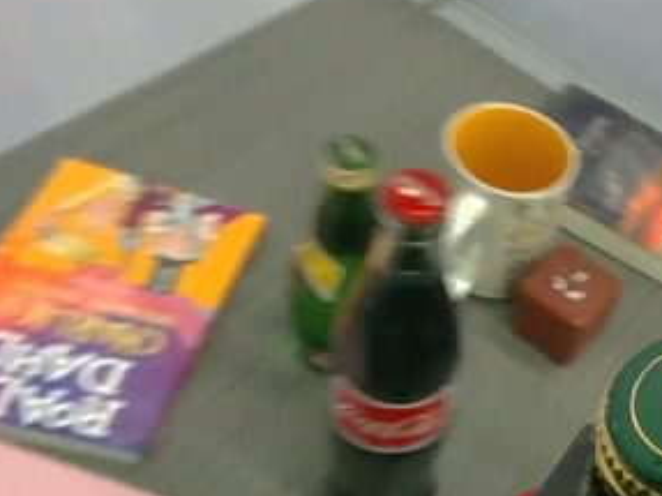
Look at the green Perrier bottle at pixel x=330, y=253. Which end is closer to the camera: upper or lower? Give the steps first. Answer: Ends: lower x=297, y=366; upper x=364, y=140
Axis, upper to lower (right, down, forward): x=-0.20, y=0.69, z=0.70
Result: Upper
